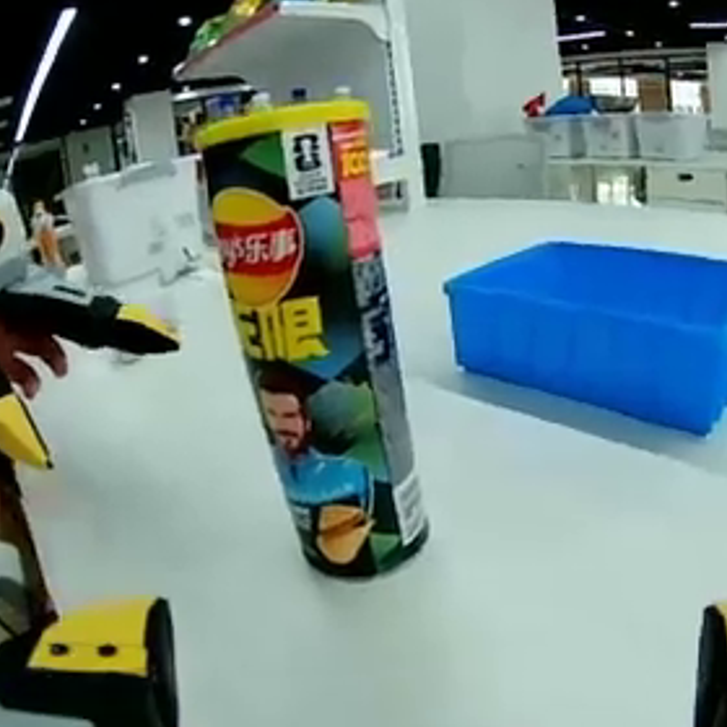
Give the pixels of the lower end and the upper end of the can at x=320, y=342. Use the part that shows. x=374, y=576 and x=282, y=104
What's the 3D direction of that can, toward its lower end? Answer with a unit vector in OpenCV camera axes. x=0.16, y=0.91, z=0.39
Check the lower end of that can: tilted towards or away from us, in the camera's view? away
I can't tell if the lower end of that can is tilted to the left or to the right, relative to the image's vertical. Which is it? right
